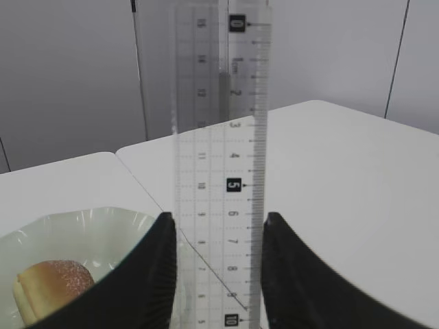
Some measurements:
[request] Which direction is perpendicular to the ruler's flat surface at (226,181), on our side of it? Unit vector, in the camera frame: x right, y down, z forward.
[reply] [0.02, 0.22, -0.97]
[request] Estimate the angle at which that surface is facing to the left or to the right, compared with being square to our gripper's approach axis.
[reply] 0 degrees
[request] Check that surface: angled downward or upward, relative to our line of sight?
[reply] Down
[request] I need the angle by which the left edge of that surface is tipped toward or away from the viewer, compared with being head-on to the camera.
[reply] 2 degrees toward
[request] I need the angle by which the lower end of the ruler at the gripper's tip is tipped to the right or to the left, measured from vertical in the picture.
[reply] 1 degree left
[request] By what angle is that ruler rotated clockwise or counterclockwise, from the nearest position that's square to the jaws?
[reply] 1 degree CW
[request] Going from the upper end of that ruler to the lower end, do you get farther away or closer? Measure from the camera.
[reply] Farther away
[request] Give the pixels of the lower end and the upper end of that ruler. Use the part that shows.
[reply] (218,328) and (223,0)
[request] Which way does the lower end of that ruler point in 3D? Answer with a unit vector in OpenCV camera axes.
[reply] [-0.01, 0.98, 0.22]
